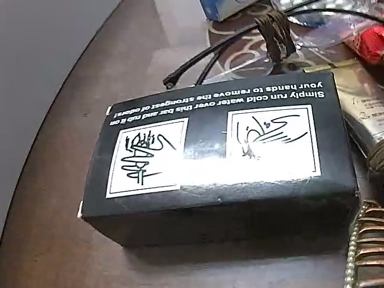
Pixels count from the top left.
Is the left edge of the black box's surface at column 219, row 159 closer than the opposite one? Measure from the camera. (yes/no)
No

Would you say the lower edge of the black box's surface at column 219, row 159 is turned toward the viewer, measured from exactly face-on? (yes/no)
Yes

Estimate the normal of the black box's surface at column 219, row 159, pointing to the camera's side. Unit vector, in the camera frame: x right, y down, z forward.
x=-0.32, y=-0.57, z=-0.76

